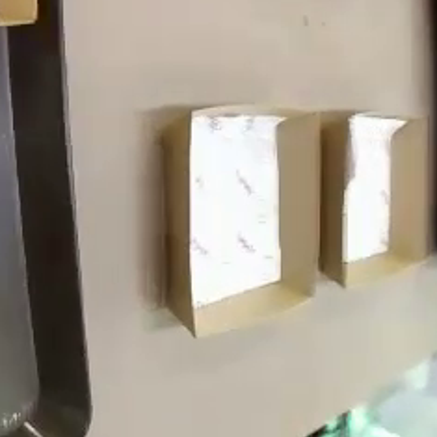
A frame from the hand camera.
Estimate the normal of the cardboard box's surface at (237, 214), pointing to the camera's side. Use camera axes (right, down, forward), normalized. (0.73, 0.09, -0.68)
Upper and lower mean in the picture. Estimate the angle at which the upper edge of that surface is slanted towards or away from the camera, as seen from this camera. 8 degrees towards the camera
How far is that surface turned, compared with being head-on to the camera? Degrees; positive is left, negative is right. -48
